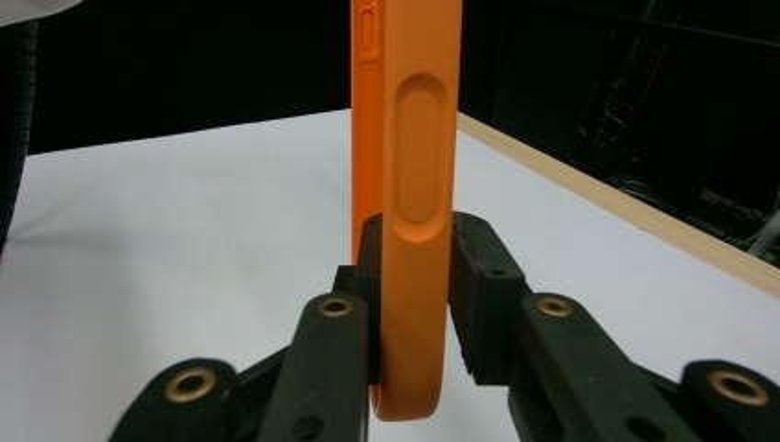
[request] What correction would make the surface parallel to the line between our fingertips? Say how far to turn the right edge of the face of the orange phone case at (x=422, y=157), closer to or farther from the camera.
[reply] turn it closer to the camera by 2 deg
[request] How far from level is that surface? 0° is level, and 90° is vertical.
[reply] 69 deg
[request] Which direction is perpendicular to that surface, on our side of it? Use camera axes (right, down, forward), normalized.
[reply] [0.04, 0.24, -0.97]
